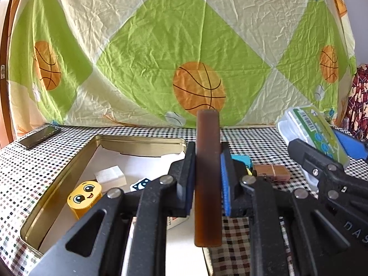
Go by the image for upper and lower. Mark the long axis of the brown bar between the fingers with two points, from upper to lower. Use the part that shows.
column 208, row 109 and column 208, row 247
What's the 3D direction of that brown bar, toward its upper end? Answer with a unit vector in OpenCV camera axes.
x=0.06, y=-0.95, z=0.30
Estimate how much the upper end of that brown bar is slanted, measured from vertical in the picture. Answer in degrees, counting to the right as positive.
0
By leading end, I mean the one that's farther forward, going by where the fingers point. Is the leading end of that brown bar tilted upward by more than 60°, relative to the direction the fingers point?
No.
